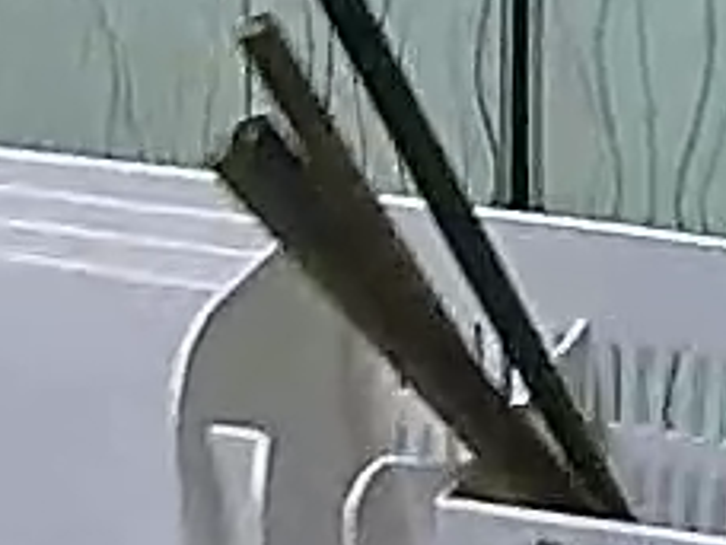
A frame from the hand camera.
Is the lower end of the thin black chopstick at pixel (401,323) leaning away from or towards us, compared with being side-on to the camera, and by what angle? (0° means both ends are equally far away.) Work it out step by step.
Ends: lower (573,515); upper (231,130)
Axis, upper to lower (right, down, forward): x=0.58, y=0.66, z=0.48
Result: Away by 31°

